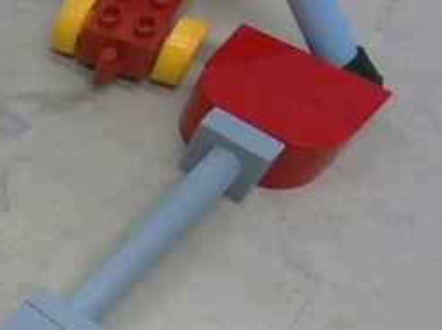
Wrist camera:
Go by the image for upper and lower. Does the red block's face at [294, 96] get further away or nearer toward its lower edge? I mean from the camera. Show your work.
Normal (right, down, forward): [0.25, -0.51, -0.82]
Result: Nearer
